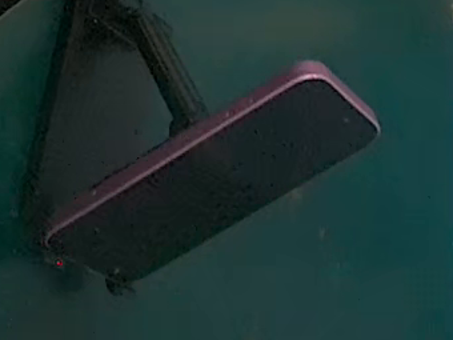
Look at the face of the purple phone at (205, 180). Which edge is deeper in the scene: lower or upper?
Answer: Lower
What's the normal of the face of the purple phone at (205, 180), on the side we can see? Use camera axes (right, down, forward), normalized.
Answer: x=0.19, y=0.84, z=-0.50
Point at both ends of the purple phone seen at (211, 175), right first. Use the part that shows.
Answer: (361, 86) and (52, 269)
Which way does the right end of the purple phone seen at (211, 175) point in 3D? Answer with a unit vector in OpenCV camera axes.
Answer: x=0.83, y=-0.41, z=-0.38
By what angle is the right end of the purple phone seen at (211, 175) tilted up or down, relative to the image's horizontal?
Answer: Up by 31°
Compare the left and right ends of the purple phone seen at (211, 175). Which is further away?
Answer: Left
